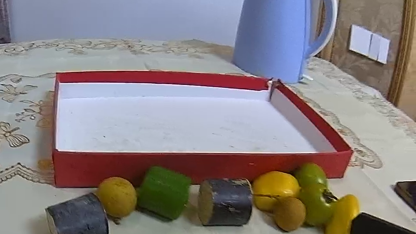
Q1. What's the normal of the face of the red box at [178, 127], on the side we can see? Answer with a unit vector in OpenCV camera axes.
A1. x=0.21, y=-0.88, z=-0.42

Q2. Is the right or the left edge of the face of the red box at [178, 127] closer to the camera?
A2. left

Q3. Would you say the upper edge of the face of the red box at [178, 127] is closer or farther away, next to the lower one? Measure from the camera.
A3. farther away

